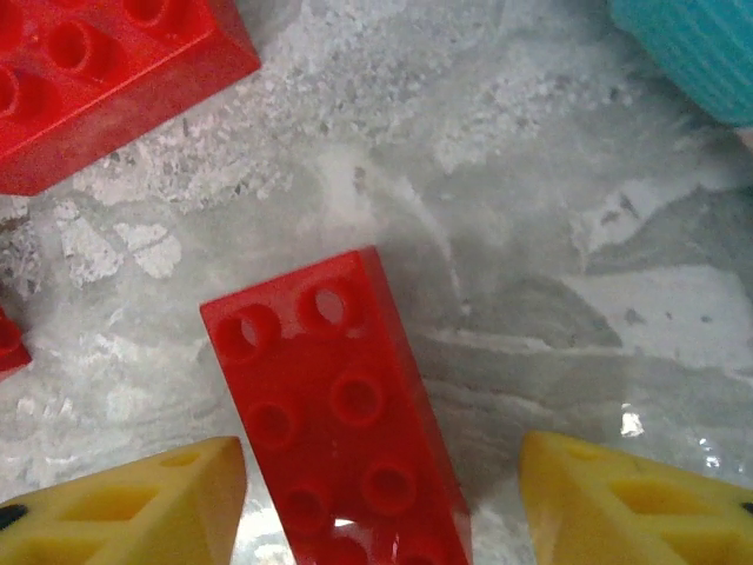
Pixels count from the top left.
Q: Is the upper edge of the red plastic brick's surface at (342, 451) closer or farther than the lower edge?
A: closer
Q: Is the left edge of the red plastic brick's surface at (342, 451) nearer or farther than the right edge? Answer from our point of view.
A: farther
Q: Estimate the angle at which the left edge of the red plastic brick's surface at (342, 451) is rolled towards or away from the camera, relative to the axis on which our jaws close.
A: away from the camera by 8°
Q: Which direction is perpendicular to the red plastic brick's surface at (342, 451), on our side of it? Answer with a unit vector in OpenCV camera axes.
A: (-0.14, 0.13, -0.98)
